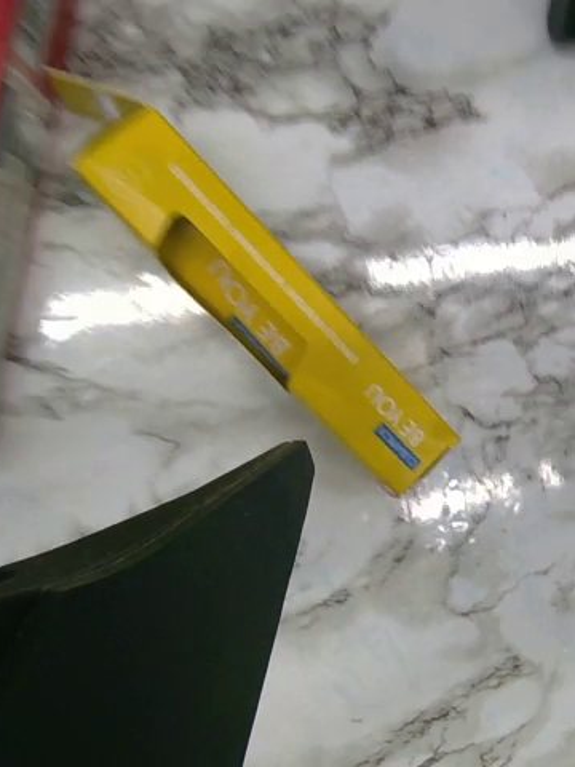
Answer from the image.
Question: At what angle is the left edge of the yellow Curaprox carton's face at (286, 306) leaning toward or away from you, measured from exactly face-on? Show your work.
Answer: Normal (right, down, forward): x=0.06, y=0.07, z=-1.00
Result: 3 degrees toward

